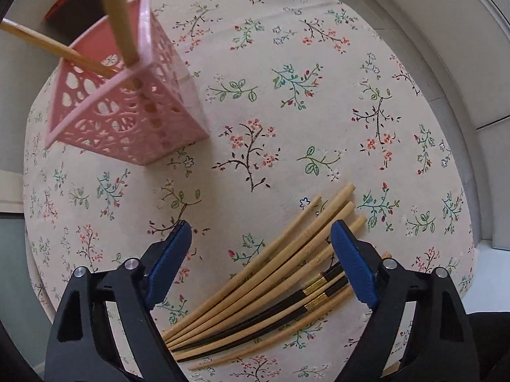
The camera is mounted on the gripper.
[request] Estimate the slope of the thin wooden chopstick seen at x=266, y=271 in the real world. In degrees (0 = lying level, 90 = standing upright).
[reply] 1°
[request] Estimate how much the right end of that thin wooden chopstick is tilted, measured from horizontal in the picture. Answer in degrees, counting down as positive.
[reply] -40
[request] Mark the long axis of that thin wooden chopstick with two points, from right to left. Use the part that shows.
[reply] x=353, y=185 and x=168, y=339
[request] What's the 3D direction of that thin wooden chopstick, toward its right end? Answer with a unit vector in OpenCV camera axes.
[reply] (0.72, -0.69, -0.03)
